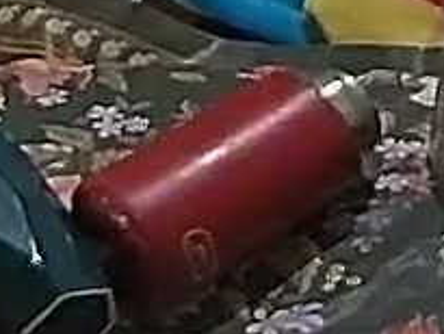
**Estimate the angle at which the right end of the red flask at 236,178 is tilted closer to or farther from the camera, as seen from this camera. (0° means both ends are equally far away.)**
Farther by 27°.

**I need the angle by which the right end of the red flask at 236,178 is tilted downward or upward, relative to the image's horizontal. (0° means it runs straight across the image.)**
Up by 35°.

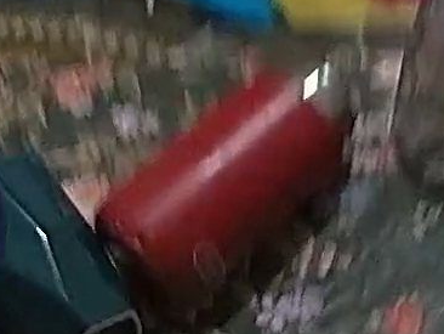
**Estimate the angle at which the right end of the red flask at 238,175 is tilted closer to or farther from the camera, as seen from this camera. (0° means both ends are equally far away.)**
Farther by 23°.

